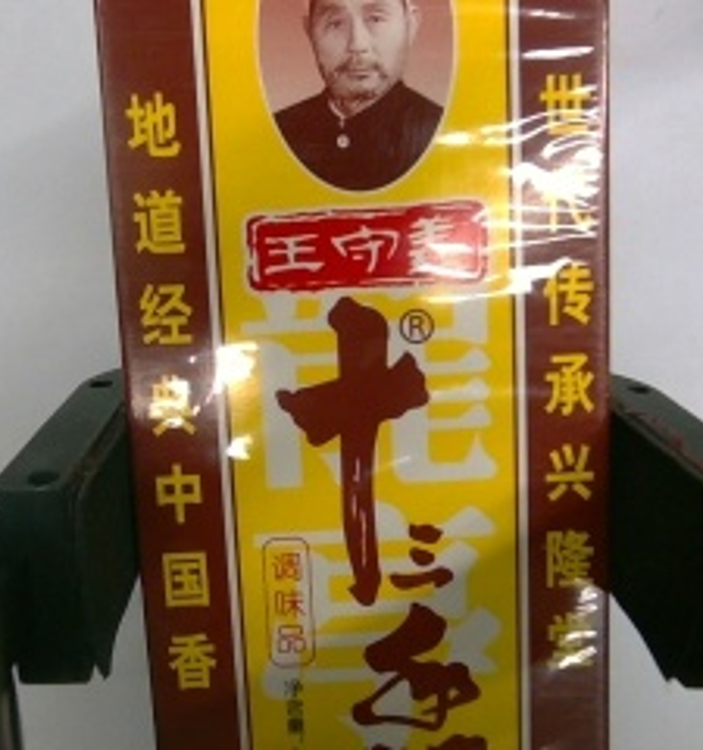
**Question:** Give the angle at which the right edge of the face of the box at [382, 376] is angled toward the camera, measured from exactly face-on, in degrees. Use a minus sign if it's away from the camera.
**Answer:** -8

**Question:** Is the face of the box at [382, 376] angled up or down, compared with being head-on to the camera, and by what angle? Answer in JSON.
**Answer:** {"direction": "down", "degrees": 7}

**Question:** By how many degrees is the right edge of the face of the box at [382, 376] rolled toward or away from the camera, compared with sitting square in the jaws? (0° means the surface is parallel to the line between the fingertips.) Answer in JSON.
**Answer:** {"direction": "away", "degrees": 1}

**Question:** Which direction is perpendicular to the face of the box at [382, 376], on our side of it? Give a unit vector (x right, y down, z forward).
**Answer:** x=0.09, y=0.11, z=-0.99

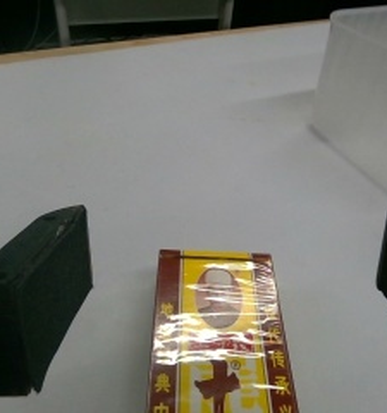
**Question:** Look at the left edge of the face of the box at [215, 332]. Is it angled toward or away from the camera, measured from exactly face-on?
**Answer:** toward

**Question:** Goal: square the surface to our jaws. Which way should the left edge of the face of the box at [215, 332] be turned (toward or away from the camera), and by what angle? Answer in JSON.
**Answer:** {"turn": "away", "degrees": 5}

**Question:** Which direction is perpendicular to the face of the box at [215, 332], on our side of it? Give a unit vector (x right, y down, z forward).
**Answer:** x=0.09, y=-0.71, z=-0.70

